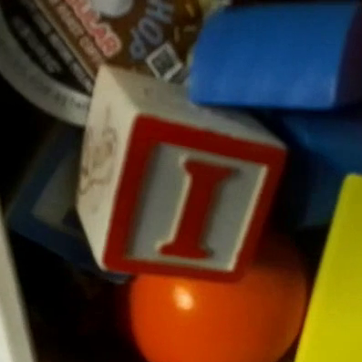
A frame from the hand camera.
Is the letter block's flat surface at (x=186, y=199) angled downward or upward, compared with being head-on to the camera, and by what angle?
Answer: 22° down
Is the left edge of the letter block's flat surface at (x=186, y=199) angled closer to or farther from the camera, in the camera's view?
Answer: Closer
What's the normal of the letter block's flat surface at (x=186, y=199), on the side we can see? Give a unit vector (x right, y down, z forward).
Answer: x=0.33, y=0.33, z=-0.88
